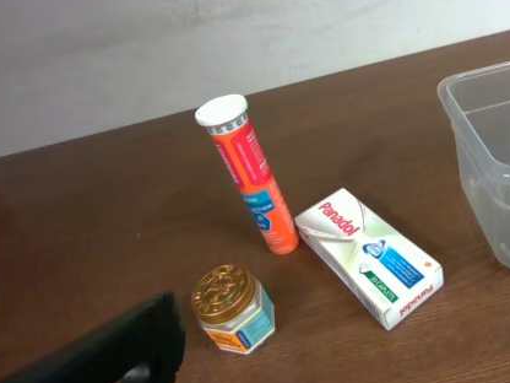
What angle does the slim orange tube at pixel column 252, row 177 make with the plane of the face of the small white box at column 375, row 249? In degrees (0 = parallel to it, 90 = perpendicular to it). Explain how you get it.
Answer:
Ends: upper column 215, row 98; lower column 288, row 252
Axis, lower to upper (right, down, forward): [-0.34, -0.72, -0.61]
Other normal: [-0.34, -0.74, -0.58]
Result: 88 degrees
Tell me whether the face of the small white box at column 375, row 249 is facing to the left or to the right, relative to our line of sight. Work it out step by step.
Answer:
Normal (right, down, forward): [-0.34, -0.74, -0.58]
Result: to the left
